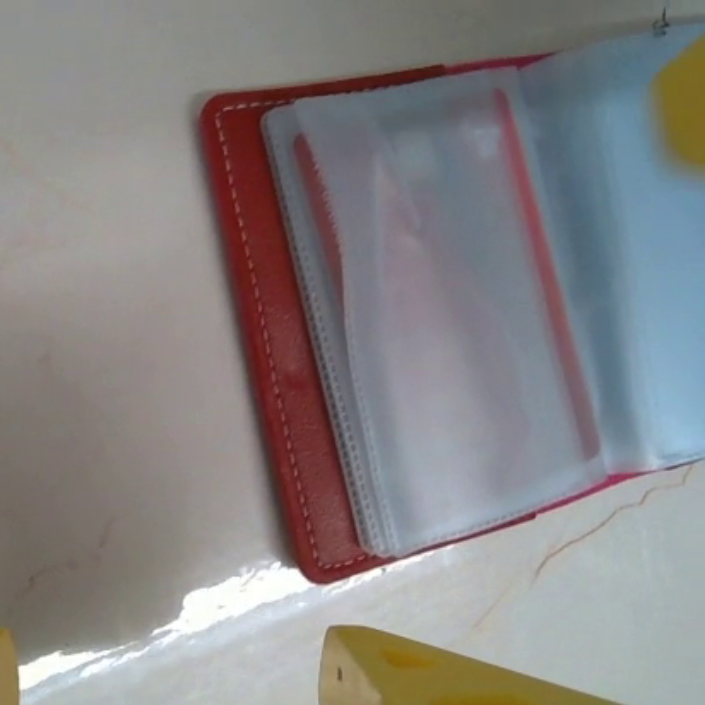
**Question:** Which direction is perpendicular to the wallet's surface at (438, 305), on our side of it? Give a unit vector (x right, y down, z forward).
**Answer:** (0.44, -0.04, -0.90)

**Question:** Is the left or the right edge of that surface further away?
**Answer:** The right edge.

